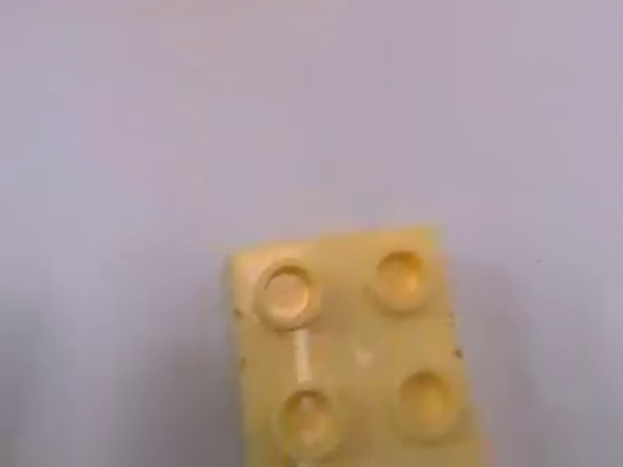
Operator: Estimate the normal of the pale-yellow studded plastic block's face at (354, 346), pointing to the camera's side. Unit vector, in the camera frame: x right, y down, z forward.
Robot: x=0.19, y=-0.15, z=-0.97
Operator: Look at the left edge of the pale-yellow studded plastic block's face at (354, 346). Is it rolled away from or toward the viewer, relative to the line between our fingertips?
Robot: Toward the viewer.
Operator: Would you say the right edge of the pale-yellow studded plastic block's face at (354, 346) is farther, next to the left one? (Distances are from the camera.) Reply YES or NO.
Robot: YES
